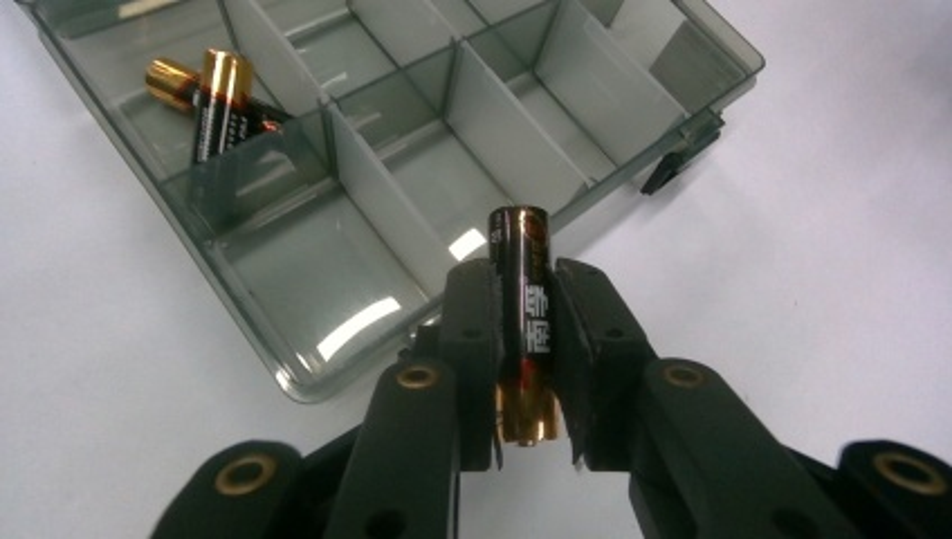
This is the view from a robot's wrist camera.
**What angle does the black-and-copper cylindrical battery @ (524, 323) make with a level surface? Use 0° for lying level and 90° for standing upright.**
1°

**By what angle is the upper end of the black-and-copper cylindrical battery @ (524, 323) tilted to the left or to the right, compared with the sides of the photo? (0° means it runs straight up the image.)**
to the left by 2°

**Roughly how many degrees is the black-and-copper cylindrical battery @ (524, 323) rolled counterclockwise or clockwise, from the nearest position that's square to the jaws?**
0°

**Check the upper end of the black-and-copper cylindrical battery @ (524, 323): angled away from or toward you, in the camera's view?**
away from me

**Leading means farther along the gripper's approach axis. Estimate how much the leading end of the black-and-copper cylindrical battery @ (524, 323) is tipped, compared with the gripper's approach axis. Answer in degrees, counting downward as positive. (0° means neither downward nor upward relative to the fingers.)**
-53

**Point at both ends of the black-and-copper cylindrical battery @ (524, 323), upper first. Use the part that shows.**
(520, 207) and (528, 445)

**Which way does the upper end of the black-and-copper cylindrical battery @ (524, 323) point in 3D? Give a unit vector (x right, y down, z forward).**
[0.00, -0.94, 0.34]

